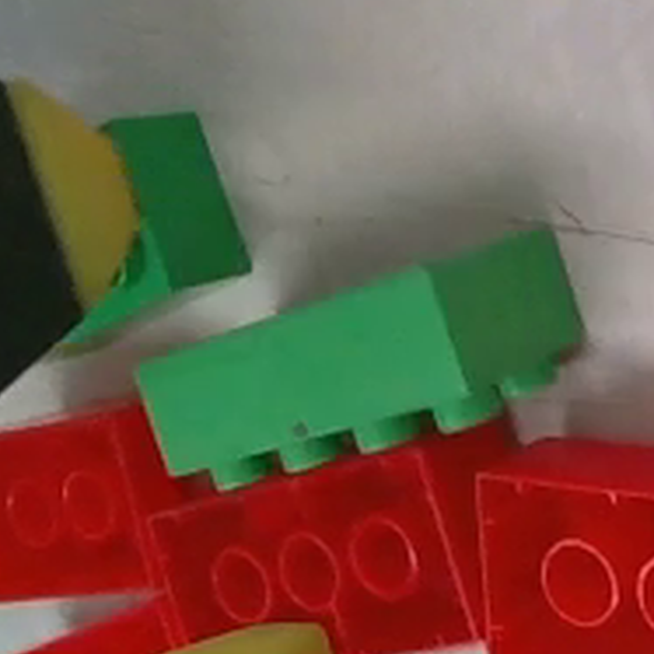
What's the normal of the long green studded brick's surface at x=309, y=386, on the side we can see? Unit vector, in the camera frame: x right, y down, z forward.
(-0.65, 0.19, -0.73)
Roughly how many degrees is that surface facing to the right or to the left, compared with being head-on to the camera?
43 degrees left.
